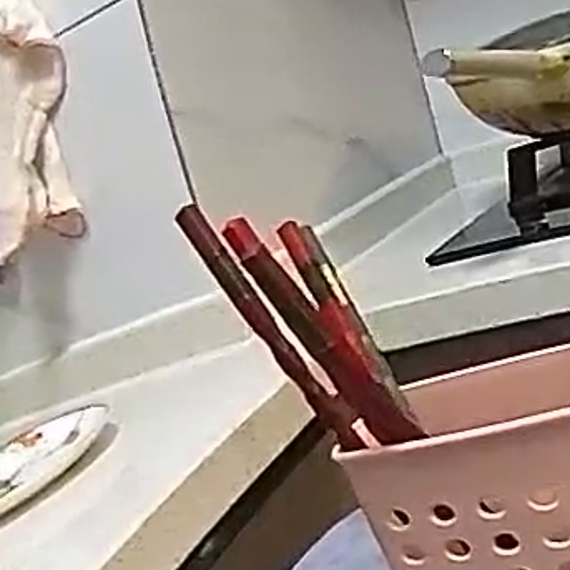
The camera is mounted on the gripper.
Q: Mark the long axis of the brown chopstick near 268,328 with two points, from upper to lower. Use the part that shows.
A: 182,207 and 358,447
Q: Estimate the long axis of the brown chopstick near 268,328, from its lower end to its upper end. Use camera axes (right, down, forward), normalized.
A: [-0.61, -0.79, 0.03]
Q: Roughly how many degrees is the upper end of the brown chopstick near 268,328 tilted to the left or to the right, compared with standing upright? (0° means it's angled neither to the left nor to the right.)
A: 15° left.
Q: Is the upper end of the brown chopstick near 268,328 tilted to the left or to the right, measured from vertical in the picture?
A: Left.
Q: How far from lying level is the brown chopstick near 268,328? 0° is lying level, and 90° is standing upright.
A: 72°.
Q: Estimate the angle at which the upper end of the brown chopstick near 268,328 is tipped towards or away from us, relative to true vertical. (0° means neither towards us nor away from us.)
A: 10° away.
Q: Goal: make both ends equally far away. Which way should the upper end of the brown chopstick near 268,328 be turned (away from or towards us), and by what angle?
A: 0°.
